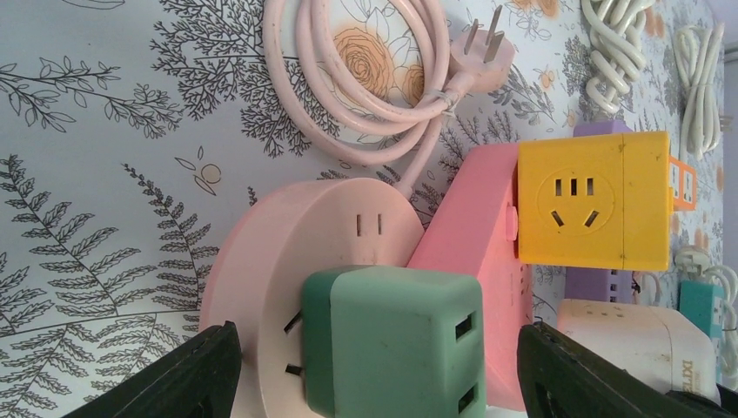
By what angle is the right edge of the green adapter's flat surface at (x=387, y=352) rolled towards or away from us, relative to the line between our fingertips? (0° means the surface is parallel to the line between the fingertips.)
Towards us by 31°

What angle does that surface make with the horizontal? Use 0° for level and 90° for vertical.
69°

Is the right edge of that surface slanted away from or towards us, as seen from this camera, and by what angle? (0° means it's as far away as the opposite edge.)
Towards us by 31°

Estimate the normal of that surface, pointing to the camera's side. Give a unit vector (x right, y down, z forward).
(-0.53, -0.01, -0.85)

